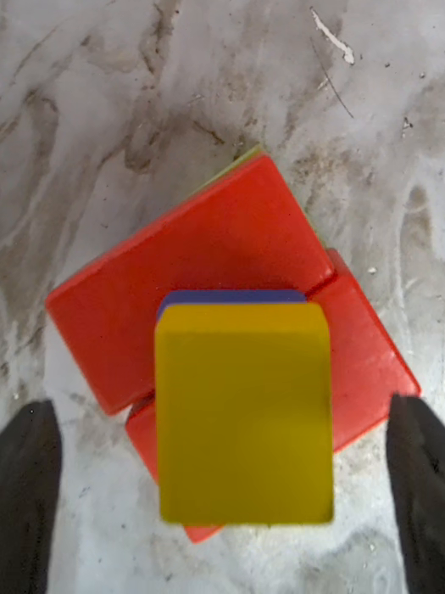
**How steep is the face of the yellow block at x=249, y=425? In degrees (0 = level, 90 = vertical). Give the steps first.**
Normal (right, down, forward): x=-0.06, y=0.28, z=-0.96
Up: x=-0.06, y=0.27, z=-0.96
Result: 0 degrees

